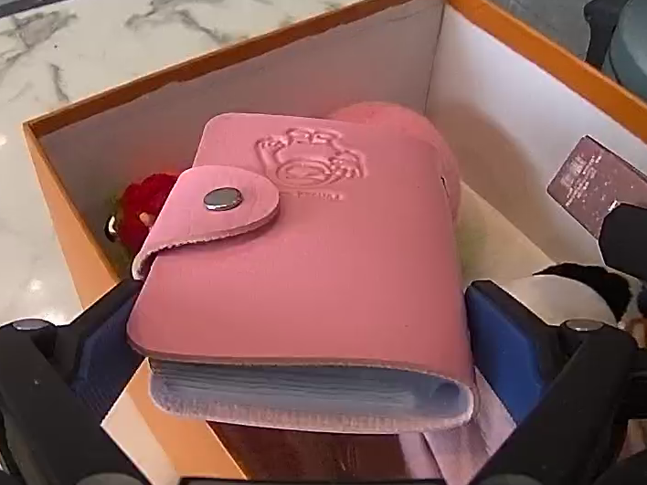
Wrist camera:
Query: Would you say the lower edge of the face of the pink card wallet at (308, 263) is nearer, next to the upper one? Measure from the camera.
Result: Yes.
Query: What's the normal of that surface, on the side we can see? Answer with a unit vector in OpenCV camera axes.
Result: x=0.04, y=-0.73, z=-0.68
